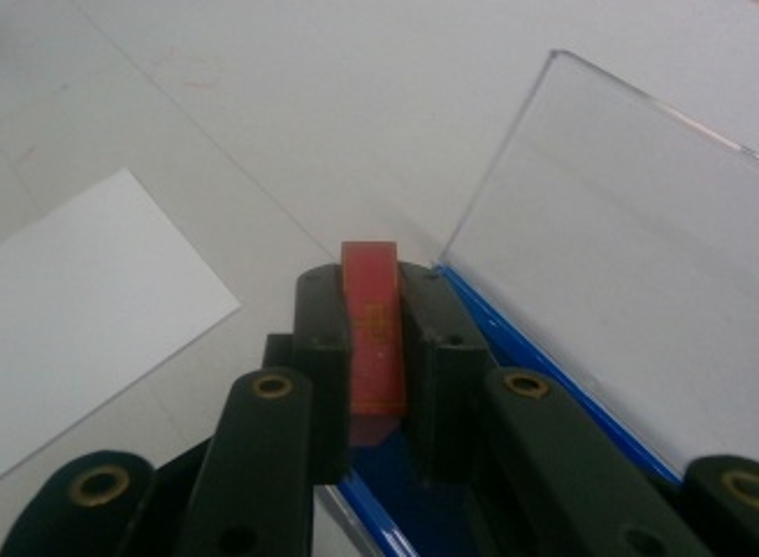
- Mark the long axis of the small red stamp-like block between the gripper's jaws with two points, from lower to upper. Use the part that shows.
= (383, 444) and (366, 241)
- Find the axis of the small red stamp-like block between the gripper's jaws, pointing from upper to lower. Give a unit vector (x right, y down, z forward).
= (0.08, 0.85, -0.53)
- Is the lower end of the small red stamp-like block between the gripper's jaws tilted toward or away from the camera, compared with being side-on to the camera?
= toward
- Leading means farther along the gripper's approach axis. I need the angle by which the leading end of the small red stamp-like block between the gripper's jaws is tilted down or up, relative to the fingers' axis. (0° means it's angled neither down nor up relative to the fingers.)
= up by 40 degrees
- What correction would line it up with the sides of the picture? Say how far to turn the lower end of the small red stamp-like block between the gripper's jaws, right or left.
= turn it left by 5 degrees
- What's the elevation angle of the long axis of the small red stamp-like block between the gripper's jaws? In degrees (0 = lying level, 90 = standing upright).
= 0 degrees
